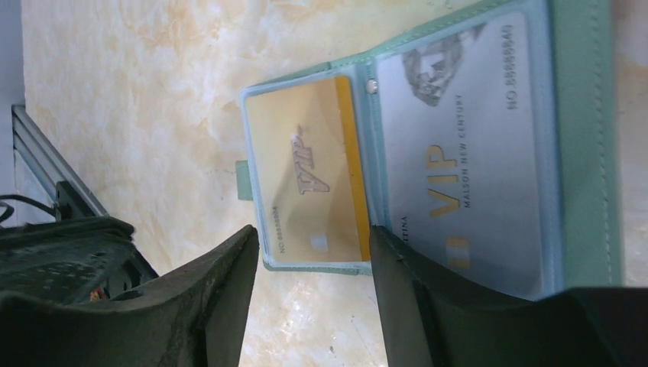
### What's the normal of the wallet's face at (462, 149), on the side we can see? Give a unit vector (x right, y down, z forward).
x=-0.63, y=0.14, z=-0.76

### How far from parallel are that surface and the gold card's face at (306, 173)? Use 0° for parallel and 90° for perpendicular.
13°.

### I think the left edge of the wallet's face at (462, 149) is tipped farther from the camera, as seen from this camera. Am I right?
Yes.

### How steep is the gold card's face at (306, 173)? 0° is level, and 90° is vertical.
10°.

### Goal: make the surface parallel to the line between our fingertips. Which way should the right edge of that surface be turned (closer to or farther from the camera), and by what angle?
Turn it 26° farther from the camera.

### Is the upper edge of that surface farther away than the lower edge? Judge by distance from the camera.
No.

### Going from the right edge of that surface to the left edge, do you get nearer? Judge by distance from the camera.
No.

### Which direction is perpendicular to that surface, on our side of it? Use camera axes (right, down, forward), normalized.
x=-0.44, y=0.15, z=-0.89

